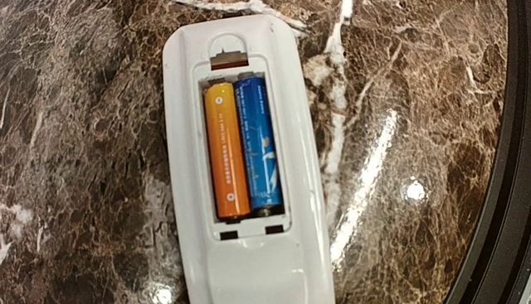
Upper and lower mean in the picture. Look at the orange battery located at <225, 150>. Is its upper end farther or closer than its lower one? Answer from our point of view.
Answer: Farther.
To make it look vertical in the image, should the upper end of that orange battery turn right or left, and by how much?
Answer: Turn it 7° right.
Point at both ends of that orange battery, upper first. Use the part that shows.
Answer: <217, 83> and <235, 218>
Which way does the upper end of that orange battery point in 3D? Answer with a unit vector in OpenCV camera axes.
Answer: (-0.15, -0.98, 0.16)
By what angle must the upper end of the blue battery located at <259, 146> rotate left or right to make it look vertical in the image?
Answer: Turn it 8° right.
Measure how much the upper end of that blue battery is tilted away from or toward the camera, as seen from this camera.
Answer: 11° away from the camera.
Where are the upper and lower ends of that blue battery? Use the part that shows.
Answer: <249, 77> and <268, 215>
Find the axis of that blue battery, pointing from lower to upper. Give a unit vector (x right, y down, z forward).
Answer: (-0.14, -0.98, 0.16)
